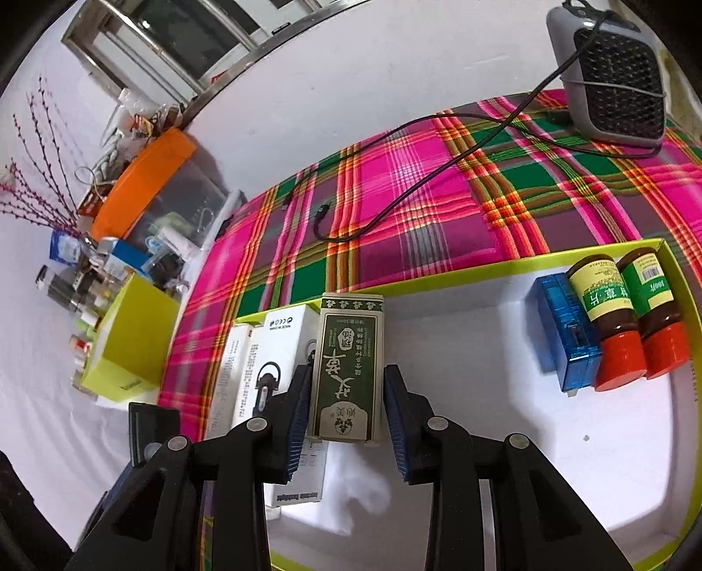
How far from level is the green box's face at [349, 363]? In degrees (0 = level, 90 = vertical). 27°
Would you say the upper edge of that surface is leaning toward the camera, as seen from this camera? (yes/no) no
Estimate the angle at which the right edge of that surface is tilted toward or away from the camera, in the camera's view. toward the camera by 3°
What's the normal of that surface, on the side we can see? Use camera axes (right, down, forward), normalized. x=-0.04, y=-0.58, z=-0.81
